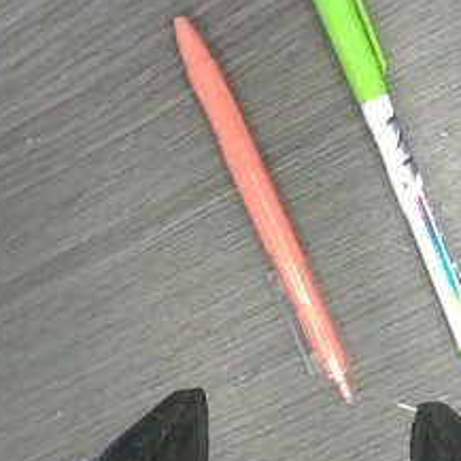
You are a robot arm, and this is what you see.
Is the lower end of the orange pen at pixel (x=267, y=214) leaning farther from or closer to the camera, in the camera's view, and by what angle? farther by 7°
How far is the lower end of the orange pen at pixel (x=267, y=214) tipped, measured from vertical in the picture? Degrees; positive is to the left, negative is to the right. -24
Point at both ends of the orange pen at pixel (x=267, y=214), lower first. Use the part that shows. (x=349, y=401) and (x=180, y=16)
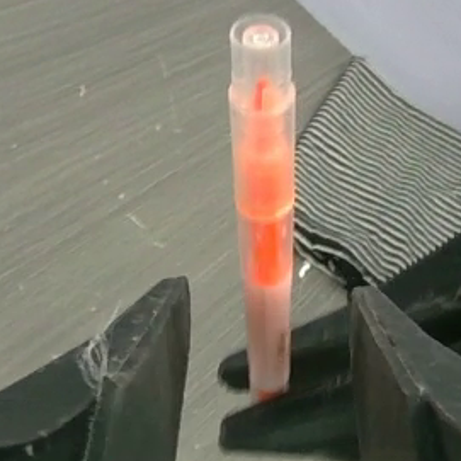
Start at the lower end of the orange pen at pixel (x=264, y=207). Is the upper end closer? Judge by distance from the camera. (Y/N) Y
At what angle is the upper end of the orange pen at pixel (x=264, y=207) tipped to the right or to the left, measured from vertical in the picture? left by 1°
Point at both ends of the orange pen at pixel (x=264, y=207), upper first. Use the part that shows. (x=260, y=15) and (x=269, y=398)
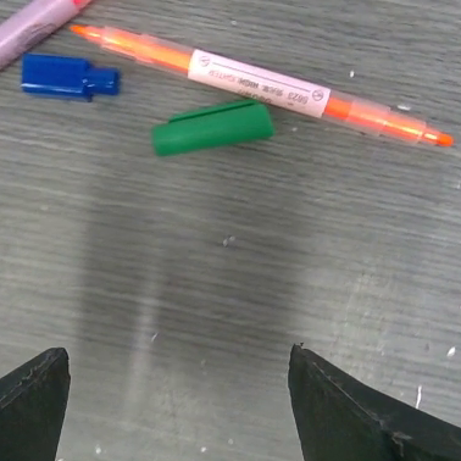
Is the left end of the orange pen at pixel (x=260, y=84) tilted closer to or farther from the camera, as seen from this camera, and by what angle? farther by 3°
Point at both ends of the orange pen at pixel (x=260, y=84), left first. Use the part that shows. (x=71, y=27) and (x=452, y=143)
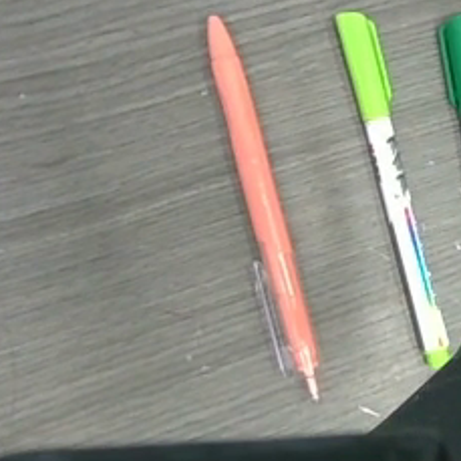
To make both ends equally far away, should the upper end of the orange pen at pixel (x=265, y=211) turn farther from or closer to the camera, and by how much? turn it closer to the camera by 1°
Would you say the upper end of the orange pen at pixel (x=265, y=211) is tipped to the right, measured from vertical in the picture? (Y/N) N
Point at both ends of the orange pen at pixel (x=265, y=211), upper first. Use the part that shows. (x=215, y=16) and (x=314, y=400)
